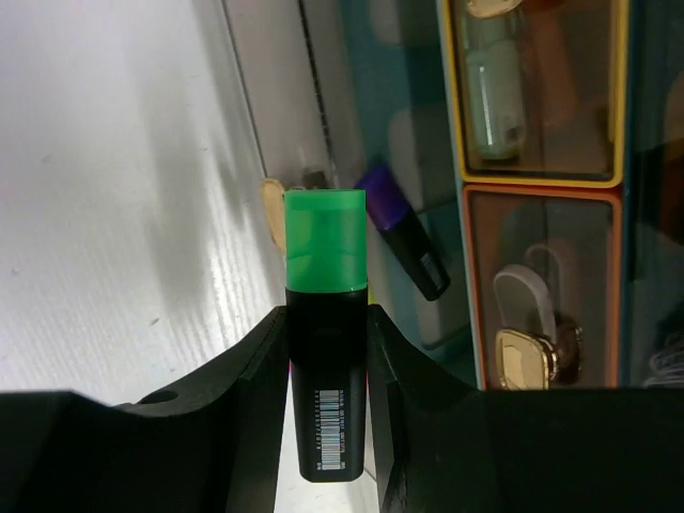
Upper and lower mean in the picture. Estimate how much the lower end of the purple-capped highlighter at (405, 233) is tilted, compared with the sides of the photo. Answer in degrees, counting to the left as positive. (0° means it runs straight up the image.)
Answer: -29
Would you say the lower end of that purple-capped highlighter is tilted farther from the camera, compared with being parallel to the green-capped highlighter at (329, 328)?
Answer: yes
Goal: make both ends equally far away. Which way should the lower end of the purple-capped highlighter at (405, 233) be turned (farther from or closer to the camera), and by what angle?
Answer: turn it 31 degrees closer to the camera
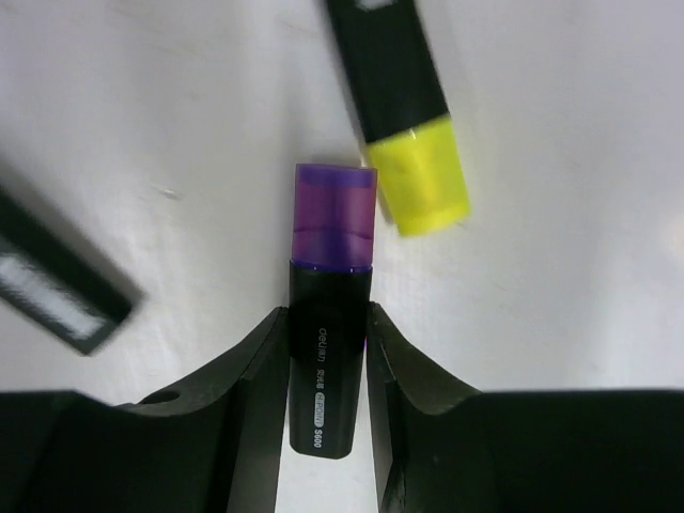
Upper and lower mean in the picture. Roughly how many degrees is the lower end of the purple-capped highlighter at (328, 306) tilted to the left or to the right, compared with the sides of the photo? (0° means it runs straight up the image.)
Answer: 3 degrees left
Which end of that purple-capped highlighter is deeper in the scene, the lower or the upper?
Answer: lower
